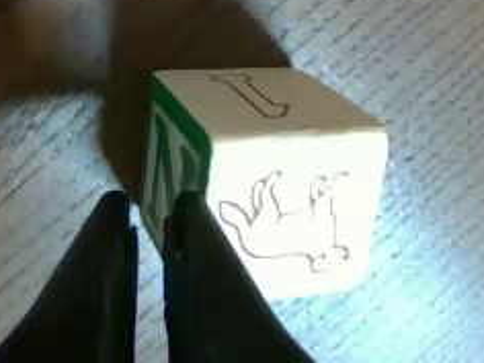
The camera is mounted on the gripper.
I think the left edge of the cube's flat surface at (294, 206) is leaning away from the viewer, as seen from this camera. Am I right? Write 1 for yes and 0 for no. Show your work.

Normal (right, down, forward): x=0.39, y=0.44, z=-0.81
Result: 0

